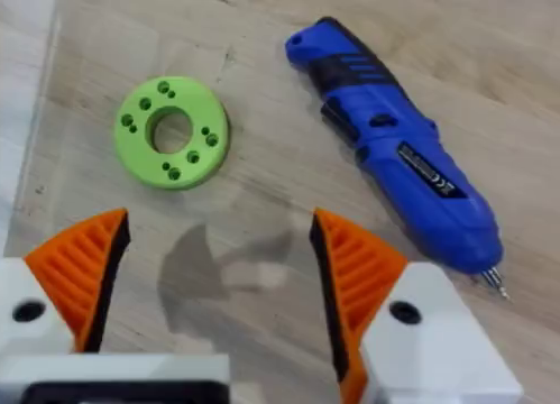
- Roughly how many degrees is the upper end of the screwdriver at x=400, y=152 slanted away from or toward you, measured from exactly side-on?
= 6° away from me
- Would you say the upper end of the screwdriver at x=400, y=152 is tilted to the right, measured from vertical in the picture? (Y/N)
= N
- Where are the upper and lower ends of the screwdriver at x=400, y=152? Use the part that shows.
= x=310, y=21 and x=502, y=300
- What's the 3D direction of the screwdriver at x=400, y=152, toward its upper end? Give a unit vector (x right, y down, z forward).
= (-0.49, -0.86, 0.14)
